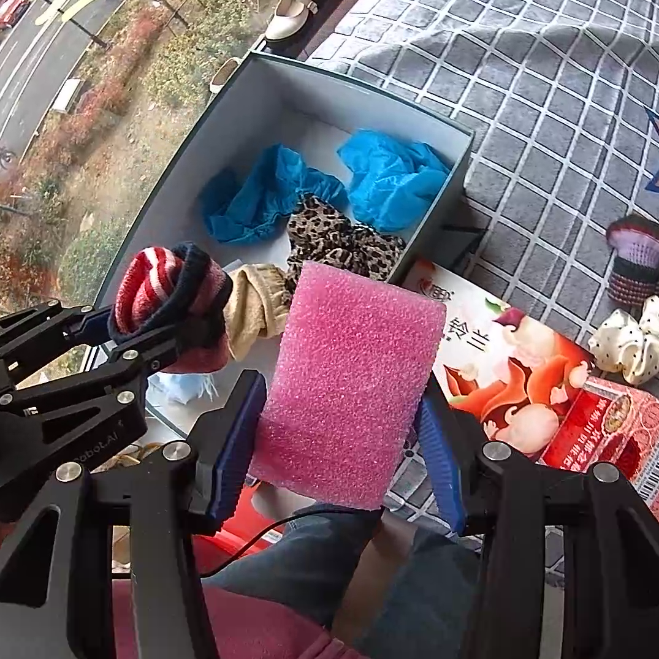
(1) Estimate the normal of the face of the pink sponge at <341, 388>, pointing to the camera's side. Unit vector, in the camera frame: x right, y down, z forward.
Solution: x=-0.06, y=0.02, z=-1.00
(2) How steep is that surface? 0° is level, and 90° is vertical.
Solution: 12 degrees
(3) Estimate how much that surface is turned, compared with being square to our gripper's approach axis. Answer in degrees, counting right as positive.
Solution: -3
